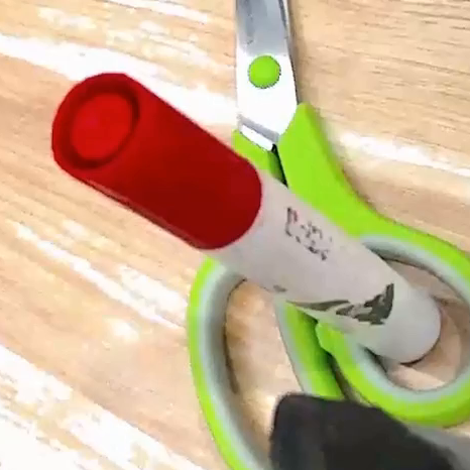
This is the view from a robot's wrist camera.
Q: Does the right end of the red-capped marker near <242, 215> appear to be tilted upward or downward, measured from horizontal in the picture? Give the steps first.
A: Ends: right <431, 347>; left <65, 94>
Result: downward
